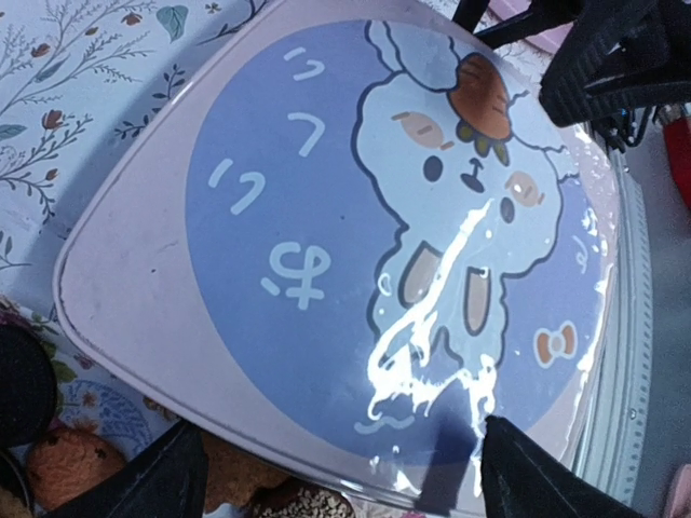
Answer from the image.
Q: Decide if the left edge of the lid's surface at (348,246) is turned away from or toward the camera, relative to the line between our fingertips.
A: toward
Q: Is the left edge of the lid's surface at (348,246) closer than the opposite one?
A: yes
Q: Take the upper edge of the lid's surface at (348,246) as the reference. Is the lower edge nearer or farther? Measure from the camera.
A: nearer
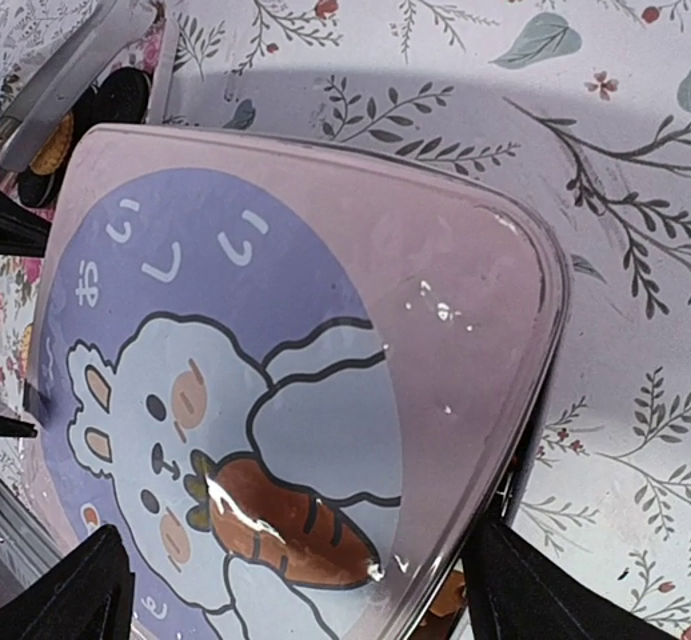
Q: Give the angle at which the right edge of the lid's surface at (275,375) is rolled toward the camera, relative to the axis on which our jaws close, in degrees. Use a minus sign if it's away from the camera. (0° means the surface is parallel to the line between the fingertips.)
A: 32
